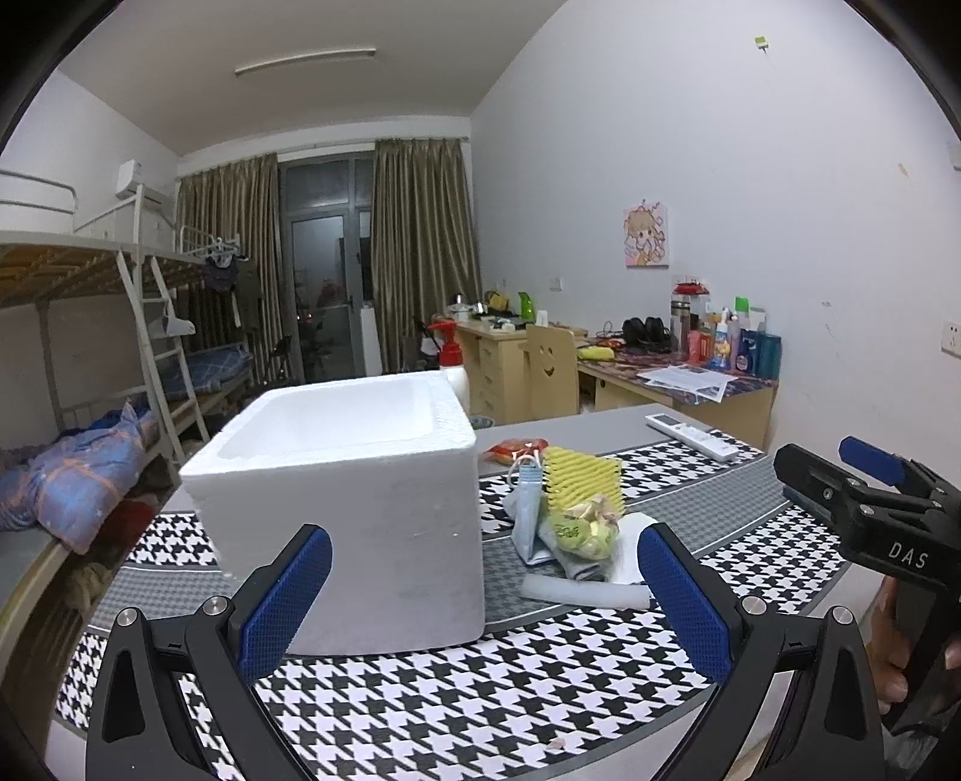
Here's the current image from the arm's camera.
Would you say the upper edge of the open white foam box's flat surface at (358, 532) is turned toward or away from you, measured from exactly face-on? Toward.
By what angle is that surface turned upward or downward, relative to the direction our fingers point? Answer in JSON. {"direction": "down", "degrees": 4}
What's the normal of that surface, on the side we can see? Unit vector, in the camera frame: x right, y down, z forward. x=0.15, y=0.25, z=-0.96
